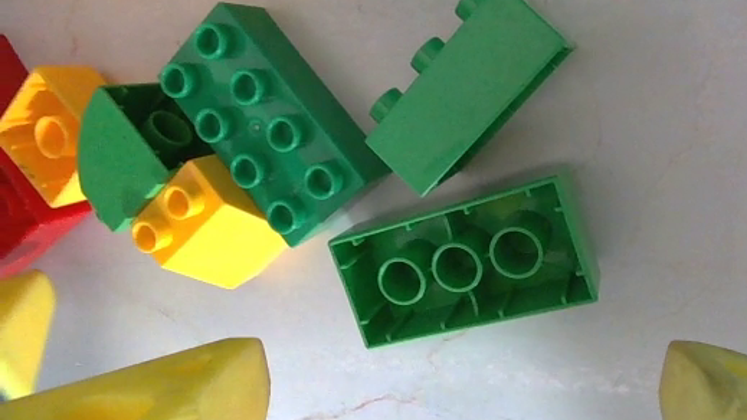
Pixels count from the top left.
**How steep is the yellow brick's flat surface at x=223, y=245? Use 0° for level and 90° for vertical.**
49°

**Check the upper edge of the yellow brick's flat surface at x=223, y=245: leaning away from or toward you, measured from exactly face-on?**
toward

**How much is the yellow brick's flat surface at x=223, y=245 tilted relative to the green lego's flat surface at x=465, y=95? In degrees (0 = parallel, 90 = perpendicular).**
49°

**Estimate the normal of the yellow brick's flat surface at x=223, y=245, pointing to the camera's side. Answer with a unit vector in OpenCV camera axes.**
[0.21, 0.74, -0.63]

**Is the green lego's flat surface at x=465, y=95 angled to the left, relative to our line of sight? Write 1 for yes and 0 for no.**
1

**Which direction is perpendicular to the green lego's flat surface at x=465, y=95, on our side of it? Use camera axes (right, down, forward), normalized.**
[-0.40, 0.25, -0.88]

